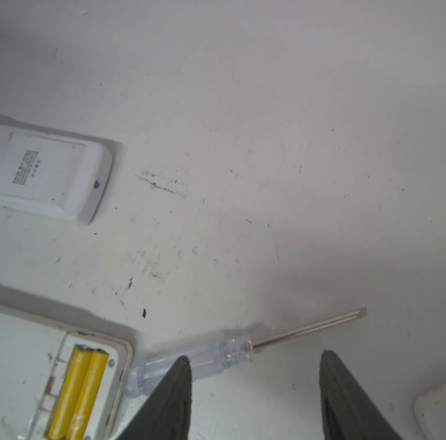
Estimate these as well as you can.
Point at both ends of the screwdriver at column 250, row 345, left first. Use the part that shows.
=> column 123, row 380 and column 367, row 313
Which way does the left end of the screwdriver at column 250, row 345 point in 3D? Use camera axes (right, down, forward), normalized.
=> (-0.97, 0.25, 0.07)
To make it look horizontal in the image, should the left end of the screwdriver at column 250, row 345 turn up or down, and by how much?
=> turn it 15° up
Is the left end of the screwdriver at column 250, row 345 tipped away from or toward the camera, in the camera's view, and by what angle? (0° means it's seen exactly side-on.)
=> 5° away from the camera
